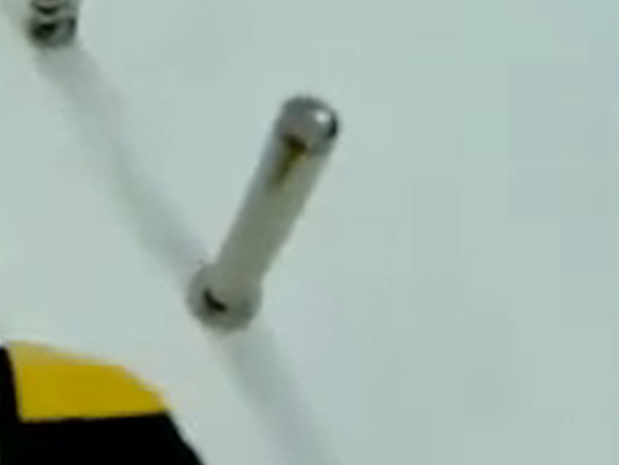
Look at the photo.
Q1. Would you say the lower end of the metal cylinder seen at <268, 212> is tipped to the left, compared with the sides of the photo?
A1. yes

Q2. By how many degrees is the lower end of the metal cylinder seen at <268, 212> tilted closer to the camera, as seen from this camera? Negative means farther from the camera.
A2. -49

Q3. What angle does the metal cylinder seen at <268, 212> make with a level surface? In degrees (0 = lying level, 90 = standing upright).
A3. 89 deg

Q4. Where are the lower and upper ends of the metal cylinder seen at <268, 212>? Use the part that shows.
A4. <212, 323> and <317, 99>

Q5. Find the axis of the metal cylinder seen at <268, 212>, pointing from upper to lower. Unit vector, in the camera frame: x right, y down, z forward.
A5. [-0.33, 0.59, 0.73]

